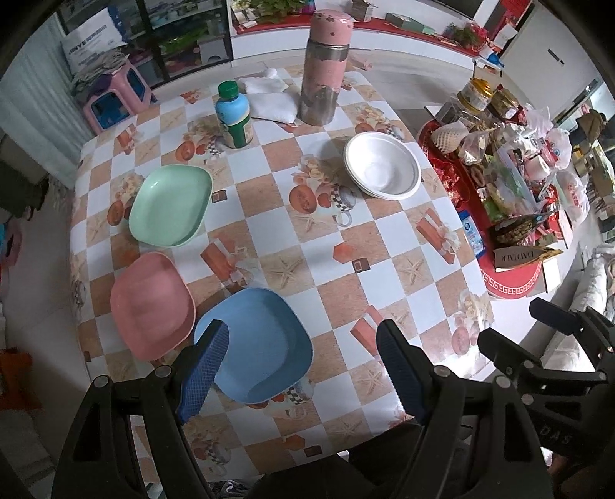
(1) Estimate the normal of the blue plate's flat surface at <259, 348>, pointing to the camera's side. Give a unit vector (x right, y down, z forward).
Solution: (0.12, -0.26, -0.96)
